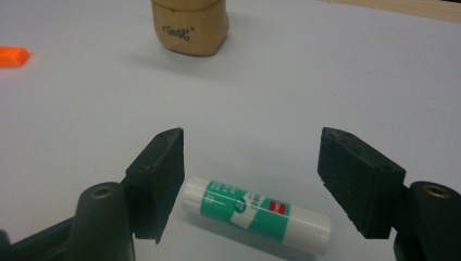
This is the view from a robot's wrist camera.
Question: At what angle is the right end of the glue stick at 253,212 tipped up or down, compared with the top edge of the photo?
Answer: Down by 19 degrees.

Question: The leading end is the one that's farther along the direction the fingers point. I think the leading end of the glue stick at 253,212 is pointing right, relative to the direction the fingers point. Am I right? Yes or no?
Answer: No.

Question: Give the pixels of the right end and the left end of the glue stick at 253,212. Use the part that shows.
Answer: 329,239 and 185,188

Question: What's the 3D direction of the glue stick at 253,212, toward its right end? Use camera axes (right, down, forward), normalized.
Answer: [0.94, 0.27, -0.21]

